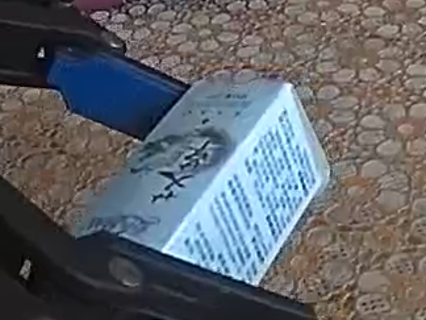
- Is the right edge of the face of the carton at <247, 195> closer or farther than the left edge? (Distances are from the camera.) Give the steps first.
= Normal (right, down, forward): x=0.76, y=-0.09, z=-0.64
Result: Farther
